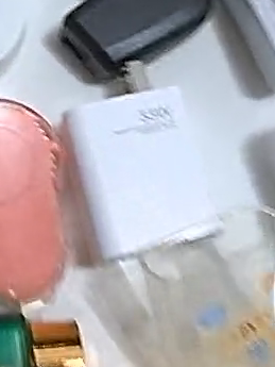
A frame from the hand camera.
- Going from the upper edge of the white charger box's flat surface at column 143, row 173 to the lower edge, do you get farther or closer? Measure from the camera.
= closer
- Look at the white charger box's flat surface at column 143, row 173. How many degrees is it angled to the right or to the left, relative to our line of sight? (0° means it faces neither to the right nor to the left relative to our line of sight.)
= 13° to the right
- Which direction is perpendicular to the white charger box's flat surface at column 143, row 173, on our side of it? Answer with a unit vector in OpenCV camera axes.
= x=0.21, y=-0.21, z=-0.95
